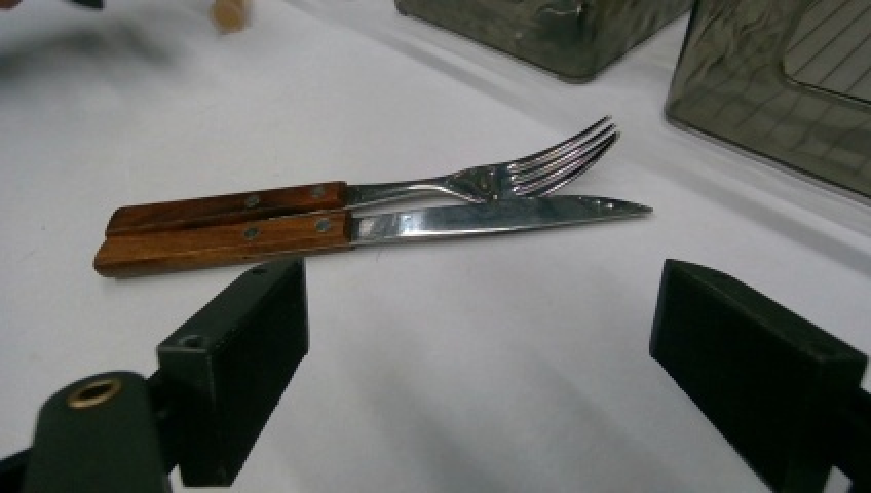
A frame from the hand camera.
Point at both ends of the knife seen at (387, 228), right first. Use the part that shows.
(649, 201) and (94, 259)
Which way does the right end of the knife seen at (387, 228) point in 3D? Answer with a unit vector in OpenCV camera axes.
[0.99, -0.10, 0.00]
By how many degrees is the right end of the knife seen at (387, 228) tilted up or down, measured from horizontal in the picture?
up by 6 degrees
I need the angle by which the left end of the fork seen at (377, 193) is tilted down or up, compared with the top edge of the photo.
down by 6 degrees
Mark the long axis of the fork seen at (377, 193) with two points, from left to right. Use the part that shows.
(103, 222) and (619, 168)
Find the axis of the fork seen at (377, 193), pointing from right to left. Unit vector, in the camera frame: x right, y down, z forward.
[-0.99, 0.10, 0.01]
